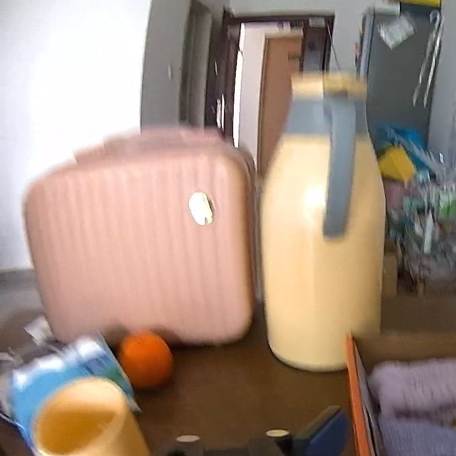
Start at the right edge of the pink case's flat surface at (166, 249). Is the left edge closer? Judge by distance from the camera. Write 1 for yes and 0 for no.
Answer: 0
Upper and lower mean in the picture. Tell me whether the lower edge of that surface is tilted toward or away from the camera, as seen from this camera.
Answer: away
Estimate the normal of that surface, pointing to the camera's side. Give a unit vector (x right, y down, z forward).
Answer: x=-0.12, y=0.28, z=-0.95
